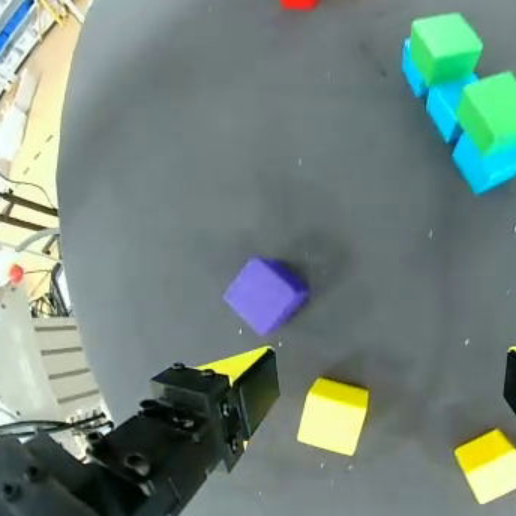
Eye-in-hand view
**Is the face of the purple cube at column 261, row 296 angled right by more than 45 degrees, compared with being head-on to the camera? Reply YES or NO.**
NO

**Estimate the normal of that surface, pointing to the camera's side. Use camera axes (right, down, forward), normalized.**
(-0.38, -0.10, -0.92)

